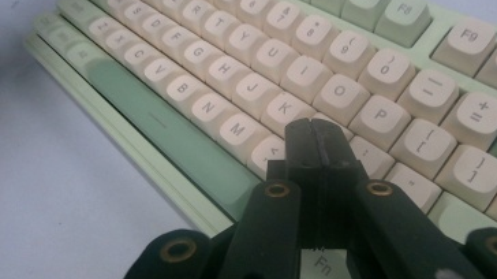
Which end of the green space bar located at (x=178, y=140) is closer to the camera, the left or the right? right
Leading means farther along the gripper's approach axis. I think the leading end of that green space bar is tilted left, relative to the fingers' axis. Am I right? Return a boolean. true
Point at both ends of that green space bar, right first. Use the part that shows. (x=250, y=204) and (x=93, y=63)
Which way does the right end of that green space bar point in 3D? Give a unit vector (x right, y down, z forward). [0.68, 0.53, -0.50]
